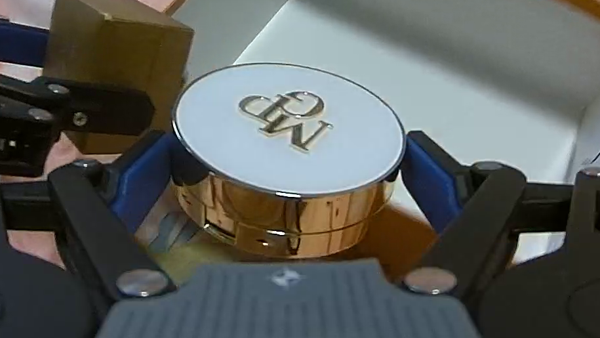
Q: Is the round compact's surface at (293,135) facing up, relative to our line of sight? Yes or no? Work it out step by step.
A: Normal (right, down, forward): [0.09, -0.71, -0.70]
Result: yes
